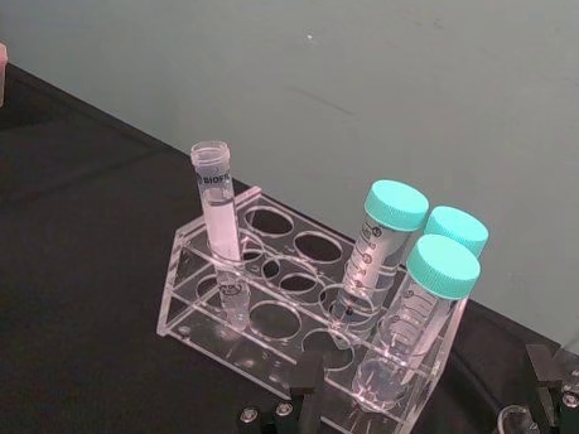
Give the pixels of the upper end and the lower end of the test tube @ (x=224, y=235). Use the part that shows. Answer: (x=208, y=141) and (x=240, y=330)
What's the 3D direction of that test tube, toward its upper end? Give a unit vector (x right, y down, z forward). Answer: [-0.08, -0.86, -0.50]
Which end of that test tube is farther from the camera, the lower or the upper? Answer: lower
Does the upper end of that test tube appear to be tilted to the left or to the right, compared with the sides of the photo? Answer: left
